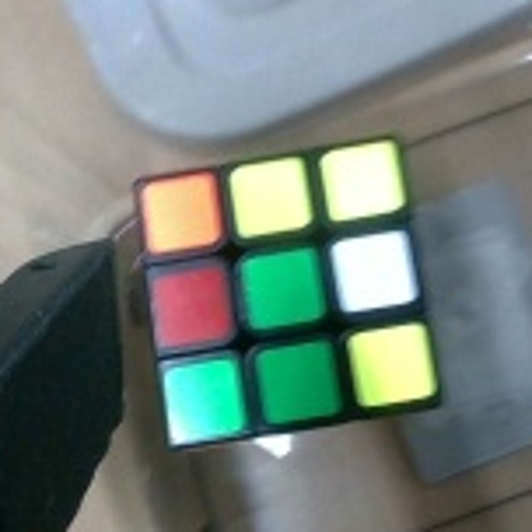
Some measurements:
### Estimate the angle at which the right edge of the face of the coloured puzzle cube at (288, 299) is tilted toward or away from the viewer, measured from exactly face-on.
toward the viewer by 10 degrees

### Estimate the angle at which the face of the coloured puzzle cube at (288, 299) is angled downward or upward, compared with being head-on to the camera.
upward by 9 degrees

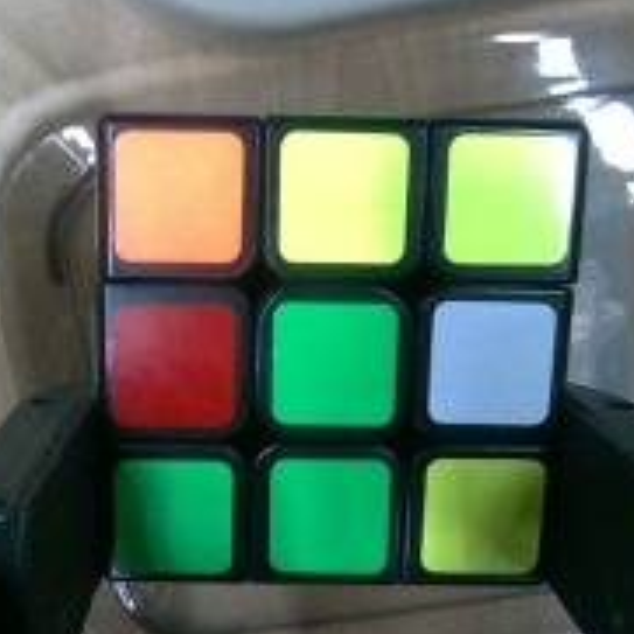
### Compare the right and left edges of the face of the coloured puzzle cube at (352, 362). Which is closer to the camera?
the left edge

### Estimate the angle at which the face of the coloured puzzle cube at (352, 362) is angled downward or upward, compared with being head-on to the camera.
downward by 9 degrees

